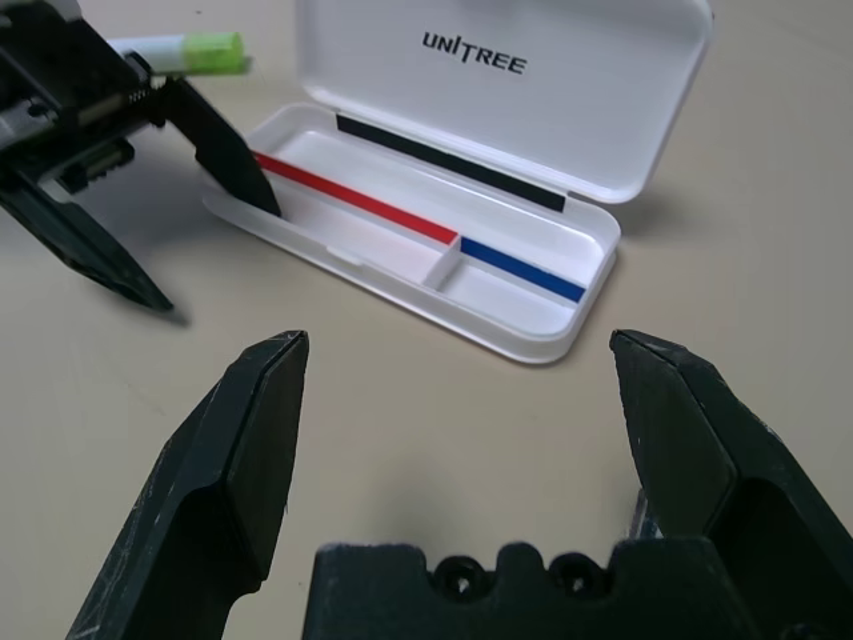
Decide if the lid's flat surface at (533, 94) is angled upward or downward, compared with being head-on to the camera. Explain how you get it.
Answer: Normal (right, down, forward): [-0.51, 0.55, -0.66]
Result: down
